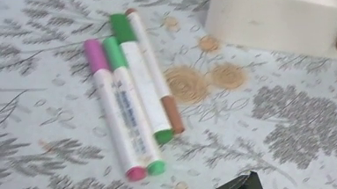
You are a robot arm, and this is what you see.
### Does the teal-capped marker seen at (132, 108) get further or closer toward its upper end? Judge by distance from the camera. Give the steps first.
Ends: upper (108, 37); lower (155, 175)
Axis, lower to upper (right, down, forward): (-0.26, -0.82, 0.50)
Result: further

